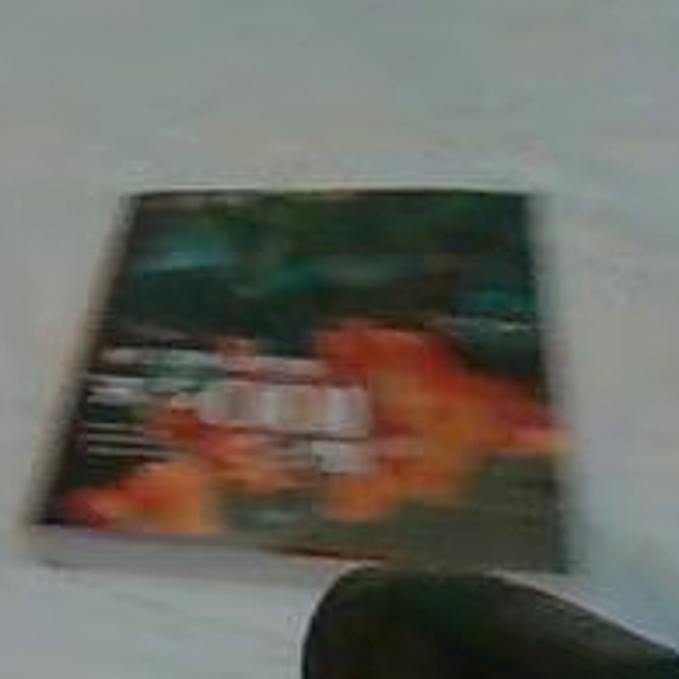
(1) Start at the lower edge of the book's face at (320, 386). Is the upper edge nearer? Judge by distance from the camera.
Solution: No
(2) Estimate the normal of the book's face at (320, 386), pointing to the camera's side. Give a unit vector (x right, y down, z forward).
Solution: [0.02, -0.82, -0.58]
